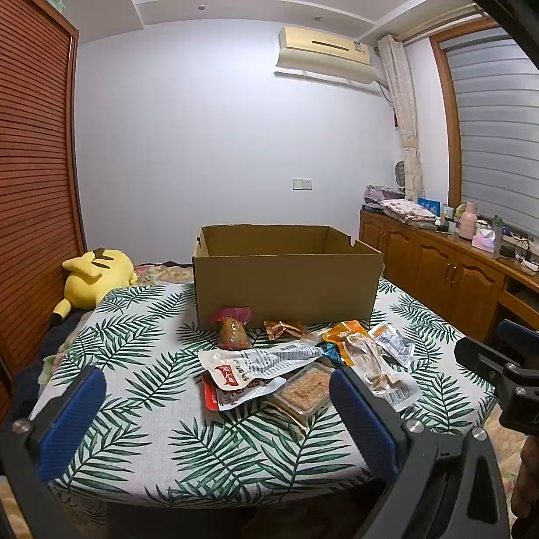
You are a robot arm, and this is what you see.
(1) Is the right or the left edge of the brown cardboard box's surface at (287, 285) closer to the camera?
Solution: left
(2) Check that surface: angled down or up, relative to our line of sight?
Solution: down
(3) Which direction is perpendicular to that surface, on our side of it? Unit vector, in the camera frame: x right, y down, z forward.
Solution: x=0.20, y=0.37, z=-0.91
